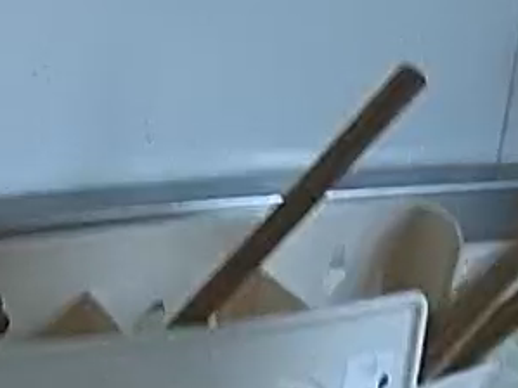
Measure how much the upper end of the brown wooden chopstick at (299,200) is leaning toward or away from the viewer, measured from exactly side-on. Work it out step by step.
Ends: upper (418,70); lower (180,332)
Axis, lower to upper (right, down, forward): (0.62, -0.70, -0.35)
Result: toward by 20°
